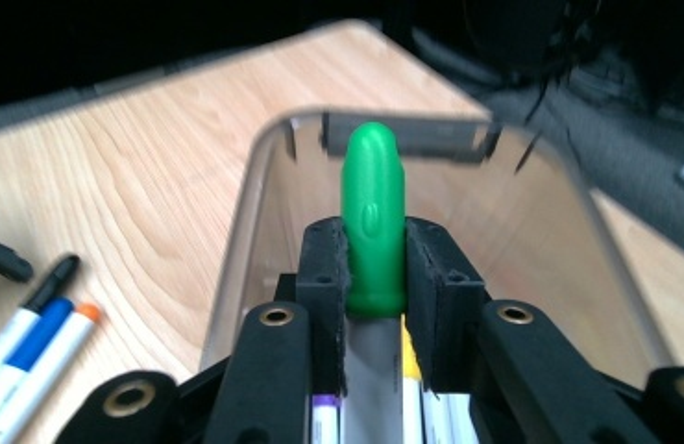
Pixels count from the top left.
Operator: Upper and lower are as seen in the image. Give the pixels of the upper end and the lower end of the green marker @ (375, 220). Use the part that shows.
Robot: (370, 122) and (380, 317)
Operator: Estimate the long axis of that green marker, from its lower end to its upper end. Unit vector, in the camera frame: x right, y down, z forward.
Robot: (-0.03, -0.98, 0.19)
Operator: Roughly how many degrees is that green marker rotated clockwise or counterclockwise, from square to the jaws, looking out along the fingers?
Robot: counterclockwise by 2°
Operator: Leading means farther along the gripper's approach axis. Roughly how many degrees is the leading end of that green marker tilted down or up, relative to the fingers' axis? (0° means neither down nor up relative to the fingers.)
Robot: up by 61°
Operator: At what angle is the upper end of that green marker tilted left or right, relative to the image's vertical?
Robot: left by 3°
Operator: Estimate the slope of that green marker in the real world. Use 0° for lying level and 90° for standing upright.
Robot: 26°
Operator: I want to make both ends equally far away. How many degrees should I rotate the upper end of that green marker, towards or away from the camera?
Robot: turn it towards the camera by 12°
